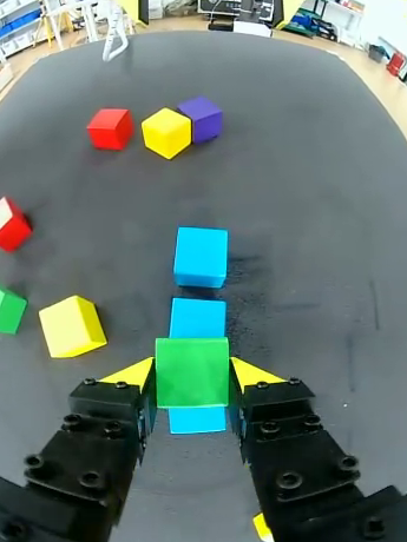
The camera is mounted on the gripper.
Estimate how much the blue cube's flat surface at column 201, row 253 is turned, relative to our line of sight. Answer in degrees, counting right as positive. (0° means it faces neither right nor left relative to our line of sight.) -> 2
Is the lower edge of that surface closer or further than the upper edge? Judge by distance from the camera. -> Closer
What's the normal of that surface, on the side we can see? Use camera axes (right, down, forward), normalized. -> [0.04, -0.27, -0.96]
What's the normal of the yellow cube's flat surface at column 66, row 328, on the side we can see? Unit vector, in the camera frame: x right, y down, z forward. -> [0.03, -0.29, -0.96]
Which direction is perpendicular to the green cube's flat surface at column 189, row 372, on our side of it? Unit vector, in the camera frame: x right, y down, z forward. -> [0.07, -0.37, -0.93]
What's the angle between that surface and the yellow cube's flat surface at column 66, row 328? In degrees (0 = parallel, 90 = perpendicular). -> 5°
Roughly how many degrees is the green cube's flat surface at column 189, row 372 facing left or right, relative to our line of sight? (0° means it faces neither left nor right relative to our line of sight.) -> Right by 1°
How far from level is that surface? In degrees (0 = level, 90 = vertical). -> 5°
